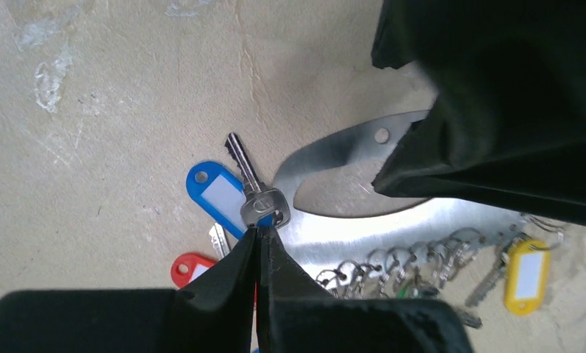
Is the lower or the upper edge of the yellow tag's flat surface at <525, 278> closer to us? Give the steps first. Normal (right, down, forward): x=0.13, y=0.23, z=-0.96
Result: The upper edge.
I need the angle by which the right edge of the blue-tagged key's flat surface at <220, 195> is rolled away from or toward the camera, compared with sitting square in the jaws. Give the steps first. Normal (right, down, forward): x=0.09, y=0.19, z=-0.98
Line between the fingertips: x=1.00, y=0.01, z=0.06
Result: Away from the camera by 2 degrees.
